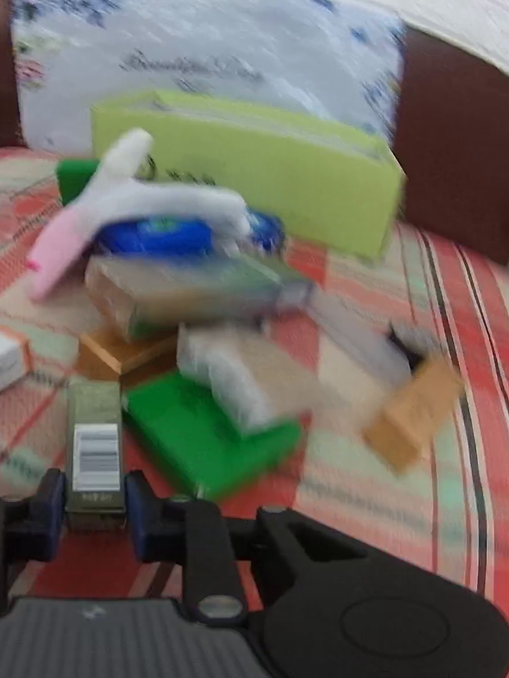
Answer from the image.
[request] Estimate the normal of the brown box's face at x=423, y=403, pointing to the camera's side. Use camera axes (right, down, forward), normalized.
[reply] x=0.25, y=-0.74, z=-0.63
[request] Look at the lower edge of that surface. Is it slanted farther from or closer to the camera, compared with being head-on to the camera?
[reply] closer
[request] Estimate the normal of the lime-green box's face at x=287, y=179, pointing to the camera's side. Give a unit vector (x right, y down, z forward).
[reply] x=-0.23, y=0.61, z=-0.76
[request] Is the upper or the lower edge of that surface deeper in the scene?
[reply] lower
